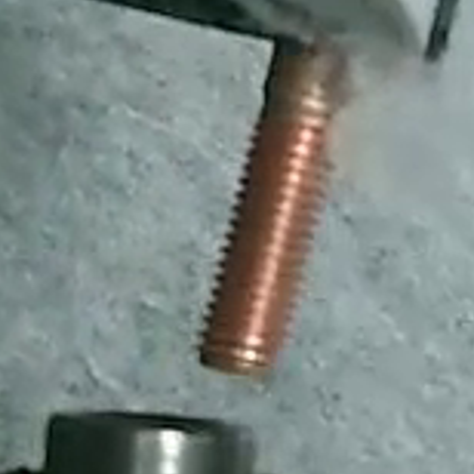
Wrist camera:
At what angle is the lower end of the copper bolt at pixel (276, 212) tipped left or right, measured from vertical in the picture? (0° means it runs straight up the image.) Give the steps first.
Ends: lower (236, 375); upper (316, 47)
Result: left by 14 degrees
